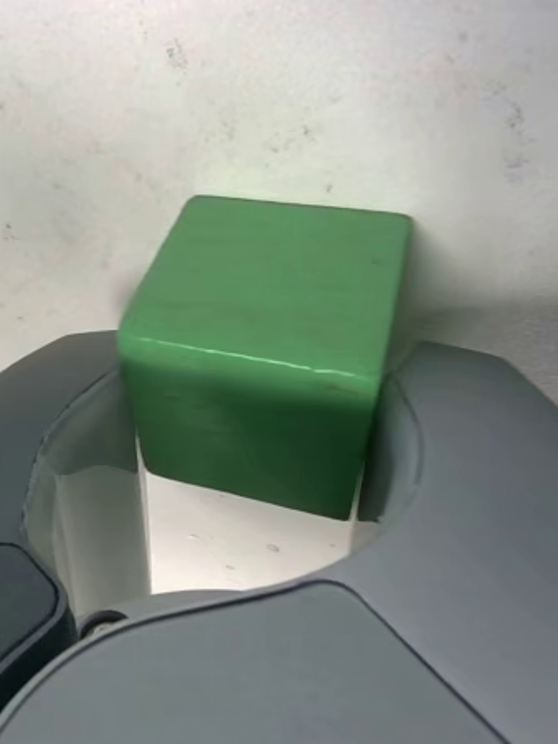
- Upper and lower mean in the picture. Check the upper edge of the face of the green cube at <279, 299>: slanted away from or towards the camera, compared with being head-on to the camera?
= away
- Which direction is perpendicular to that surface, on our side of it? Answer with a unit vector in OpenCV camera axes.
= [0.03, -0.64, -0.77]
